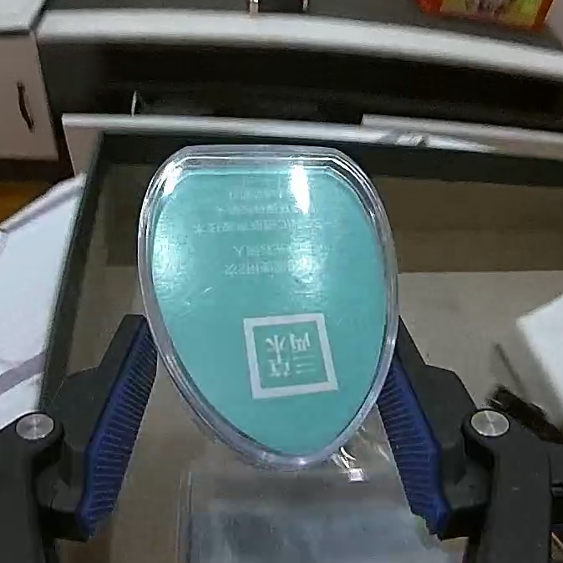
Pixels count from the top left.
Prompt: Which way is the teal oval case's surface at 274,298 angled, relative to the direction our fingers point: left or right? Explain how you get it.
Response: Normal (right, down, forward): [0.19, -0.34, -0.92]
Fingers: [-0.06, -0.42, 0.90]
Result: Right

